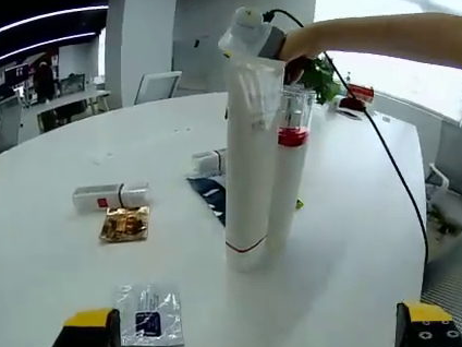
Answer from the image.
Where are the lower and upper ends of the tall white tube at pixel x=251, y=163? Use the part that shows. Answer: x=246, y=271 and x=257, y=57
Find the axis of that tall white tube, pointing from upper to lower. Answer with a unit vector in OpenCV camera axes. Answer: x=-0.01, y=0.90, z=0.43
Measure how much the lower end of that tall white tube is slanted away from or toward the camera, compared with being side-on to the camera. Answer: 29 degrees away from the camera.
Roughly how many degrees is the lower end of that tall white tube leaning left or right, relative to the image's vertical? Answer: 3 degrees left.
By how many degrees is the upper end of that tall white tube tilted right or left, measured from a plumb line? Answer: 2 degrees left.
